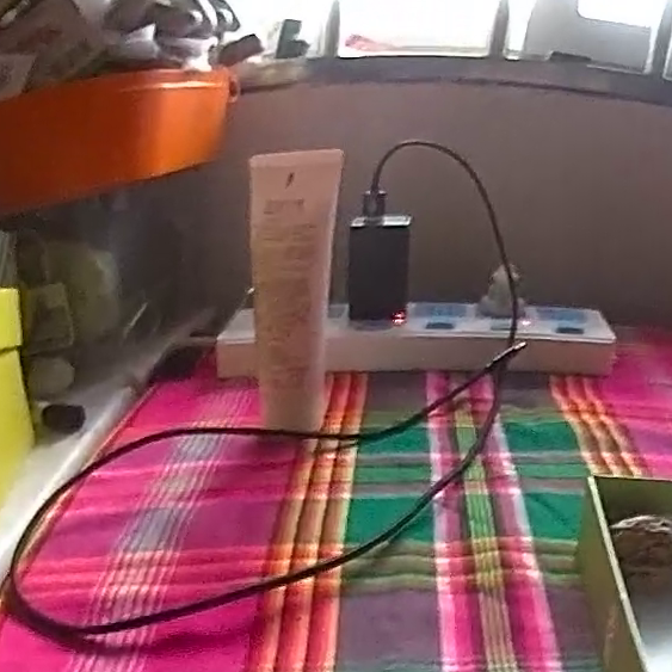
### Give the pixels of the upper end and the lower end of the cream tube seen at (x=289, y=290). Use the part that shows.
(x=298, y=150) and (x=289, y=431)

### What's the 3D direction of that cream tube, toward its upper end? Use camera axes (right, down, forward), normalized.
(-0.01, -0.98, -0.19)

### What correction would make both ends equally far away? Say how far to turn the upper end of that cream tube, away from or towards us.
Turn it away from us by 8 degrees

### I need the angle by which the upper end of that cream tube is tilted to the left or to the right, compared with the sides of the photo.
Right by 2 degrees

